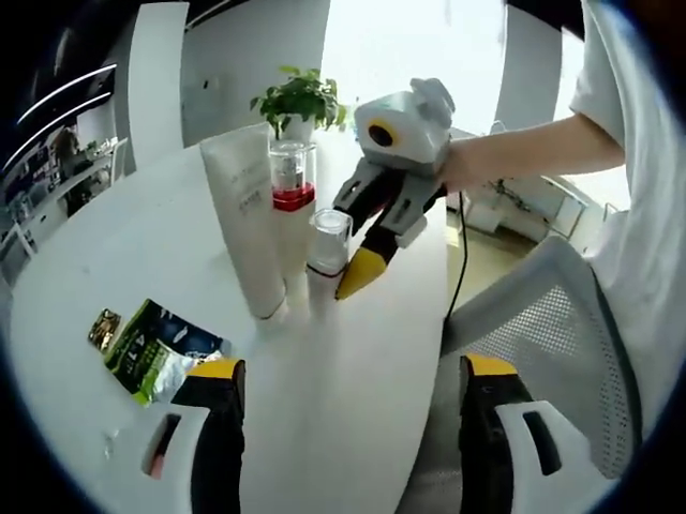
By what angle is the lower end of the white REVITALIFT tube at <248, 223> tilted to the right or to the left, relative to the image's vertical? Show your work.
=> Ends: lower <271, 317>; upper <237, 128>
Result: right by 10°
